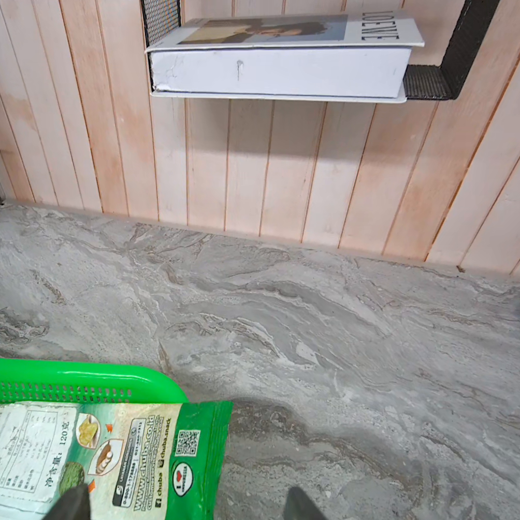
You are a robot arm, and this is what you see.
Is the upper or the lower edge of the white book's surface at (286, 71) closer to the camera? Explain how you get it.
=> Normal (right, down, forward): [-0.17, 0.60, -0.78]
Result: upper
